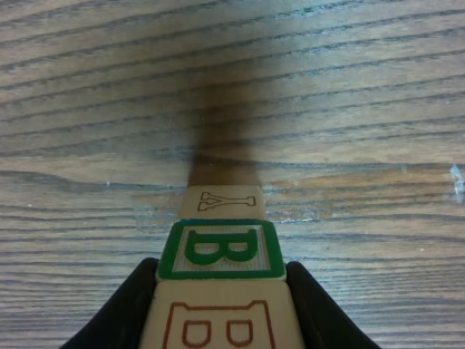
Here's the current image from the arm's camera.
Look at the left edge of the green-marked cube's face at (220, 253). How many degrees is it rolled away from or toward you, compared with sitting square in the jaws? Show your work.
Normal (right, down, forward): (0.02, -0.92, -0.40)
Line between the fingertips: (1.00, 0.01, -0.01)
Result: toward by 1 deg
